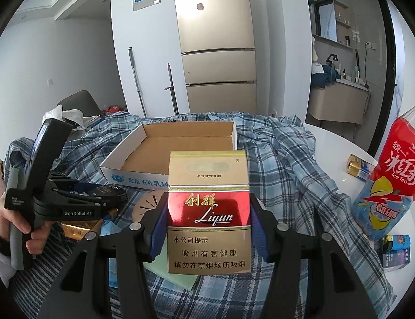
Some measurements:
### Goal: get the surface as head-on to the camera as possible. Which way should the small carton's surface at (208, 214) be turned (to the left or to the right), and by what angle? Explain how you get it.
Normal (right, down, forward): x=-0.04, y=-0.32, z=-0.95
Result: turn it right by 2 deg

